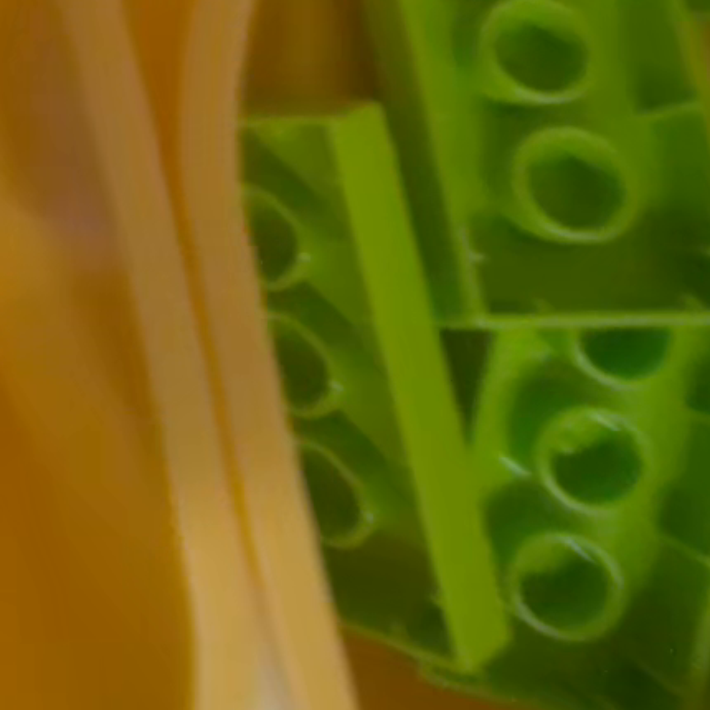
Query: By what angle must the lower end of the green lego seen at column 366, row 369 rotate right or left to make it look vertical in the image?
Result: Turn it left by 11 degrees.
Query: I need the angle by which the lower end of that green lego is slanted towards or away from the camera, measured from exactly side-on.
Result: Away from the camera by 22 degrees.
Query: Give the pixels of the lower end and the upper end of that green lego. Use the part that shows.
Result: column 426, row 664 and column 314, row 111
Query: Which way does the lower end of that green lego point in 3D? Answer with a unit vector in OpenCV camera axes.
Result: [0.10, 0.93, 0.35]
